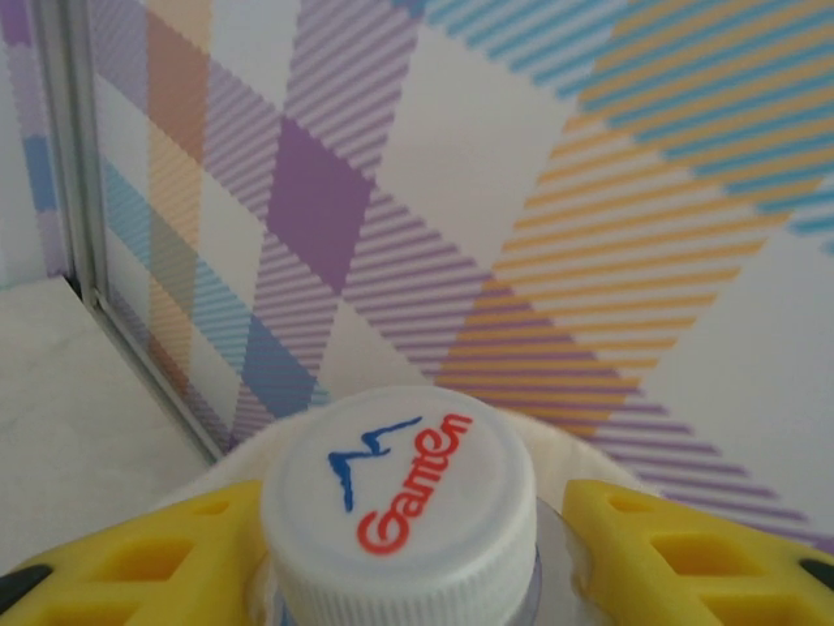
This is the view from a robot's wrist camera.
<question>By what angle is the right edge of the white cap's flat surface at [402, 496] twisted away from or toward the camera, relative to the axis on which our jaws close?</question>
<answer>Toward by 3 deg.</answer>
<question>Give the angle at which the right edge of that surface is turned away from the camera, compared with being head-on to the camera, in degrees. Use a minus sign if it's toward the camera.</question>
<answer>-6</answer>
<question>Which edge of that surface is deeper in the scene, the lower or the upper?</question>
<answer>Upper.</answer>
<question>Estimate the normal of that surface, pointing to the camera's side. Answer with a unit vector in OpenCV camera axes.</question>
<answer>x=-0.07, y=-0.81, z=-0.58</answer>
